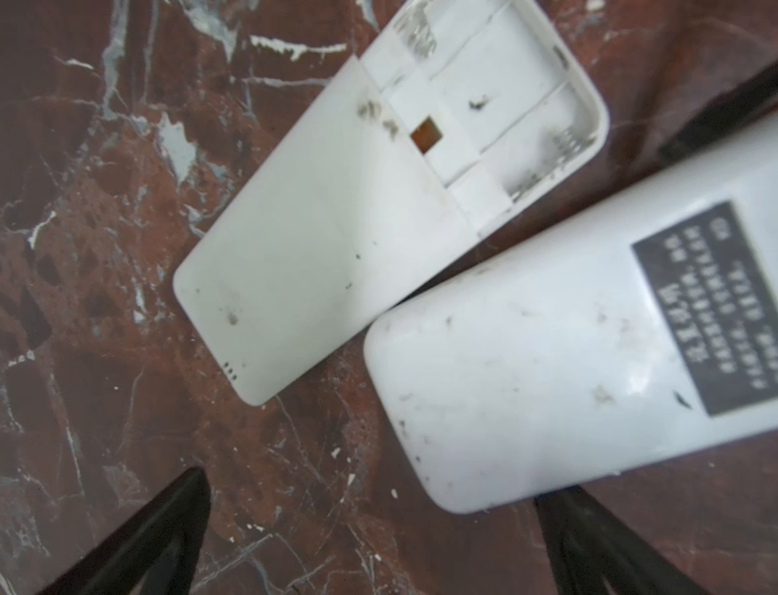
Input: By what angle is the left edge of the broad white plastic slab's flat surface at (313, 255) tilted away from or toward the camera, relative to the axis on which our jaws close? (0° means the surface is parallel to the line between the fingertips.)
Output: away by 19°
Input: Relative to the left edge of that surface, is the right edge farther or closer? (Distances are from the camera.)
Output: closer
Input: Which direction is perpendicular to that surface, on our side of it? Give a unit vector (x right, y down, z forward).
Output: (-0.27, 0.25, -0.93)
